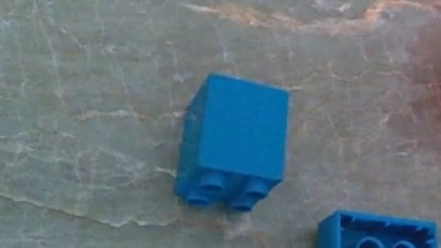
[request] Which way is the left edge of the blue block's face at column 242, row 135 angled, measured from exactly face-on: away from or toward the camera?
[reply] Toward the camera
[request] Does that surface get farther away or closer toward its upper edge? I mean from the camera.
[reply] Farther away
